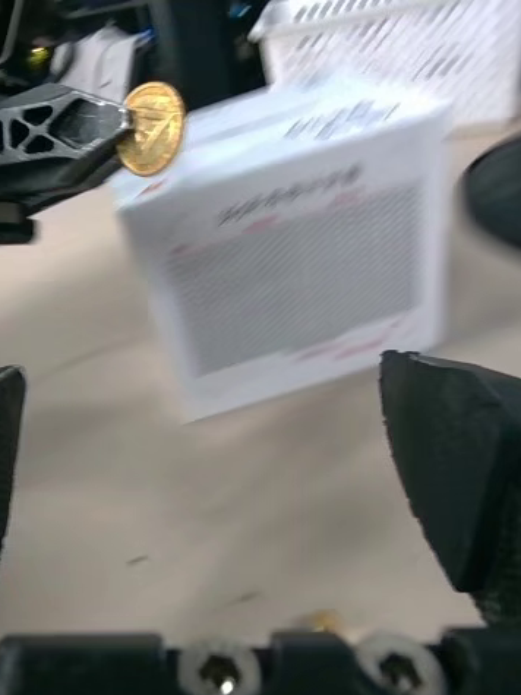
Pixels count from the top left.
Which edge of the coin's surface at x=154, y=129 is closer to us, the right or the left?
right

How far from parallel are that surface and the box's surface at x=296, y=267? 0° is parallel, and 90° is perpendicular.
35 deg

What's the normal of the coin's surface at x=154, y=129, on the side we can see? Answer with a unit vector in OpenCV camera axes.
[-0.17, 0.04, -0.98]

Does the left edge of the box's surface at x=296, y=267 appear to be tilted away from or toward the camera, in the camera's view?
toward

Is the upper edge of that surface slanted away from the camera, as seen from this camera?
no

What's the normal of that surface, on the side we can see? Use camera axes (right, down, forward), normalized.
[0.22, 0.47, -0.86]

